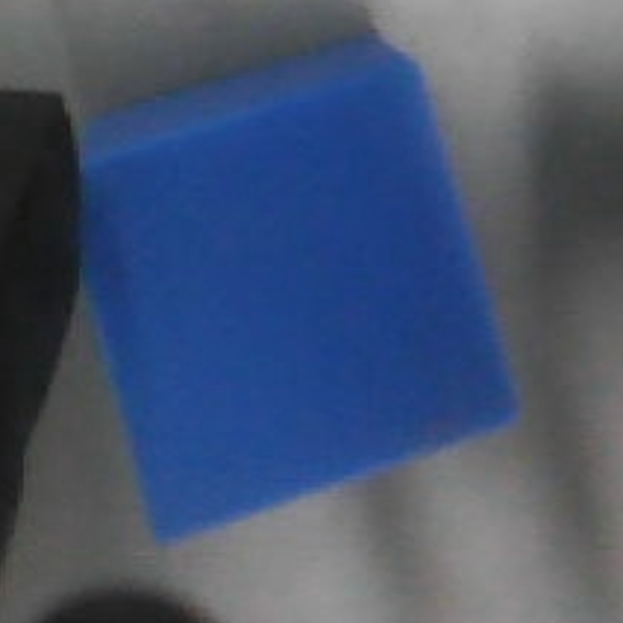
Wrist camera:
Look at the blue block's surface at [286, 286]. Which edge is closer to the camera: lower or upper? upper
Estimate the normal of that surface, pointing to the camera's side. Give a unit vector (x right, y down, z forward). x=0.06, y=0.24, z=-0.97
